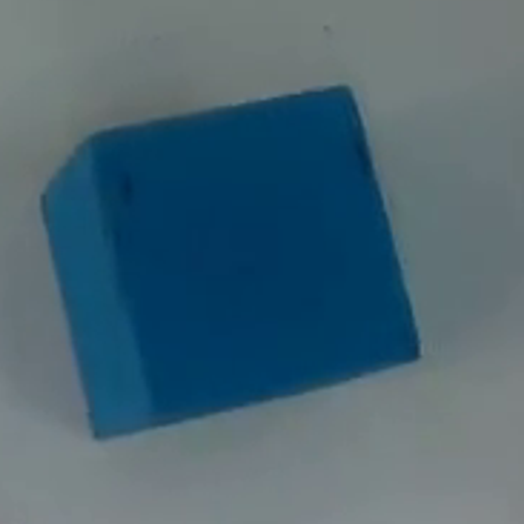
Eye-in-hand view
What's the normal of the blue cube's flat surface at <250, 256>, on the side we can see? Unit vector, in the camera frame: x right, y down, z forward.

[0.27, -0.20, -0.94]

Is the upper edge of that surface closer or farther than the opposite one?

Farther

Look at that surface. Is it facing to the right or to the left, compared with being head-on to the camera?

Right

